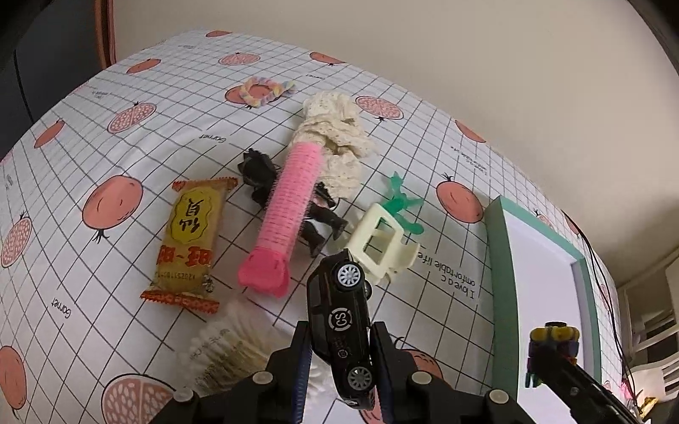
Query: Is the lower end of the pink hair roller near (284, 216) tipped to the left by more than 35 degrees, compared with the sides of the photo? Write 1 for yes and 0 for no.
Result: 0
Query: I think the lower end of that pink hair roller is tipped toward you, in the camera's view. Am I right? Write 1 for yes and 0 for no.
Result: 1
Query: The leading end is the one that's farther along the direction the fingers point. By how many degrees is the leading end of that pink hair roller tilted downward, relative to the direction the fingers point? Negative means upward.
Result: -60
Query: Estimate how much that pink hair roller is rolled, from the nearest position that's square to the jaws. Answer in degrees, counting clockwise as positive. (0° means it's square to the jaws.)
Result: 17
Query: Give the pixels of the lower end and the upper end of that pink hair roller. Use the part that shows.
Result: (259, 292) and (313, 142)
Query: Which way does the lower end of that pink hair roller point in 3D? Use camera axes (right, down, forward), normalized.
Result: (-0.25, 0.87, -0.42)
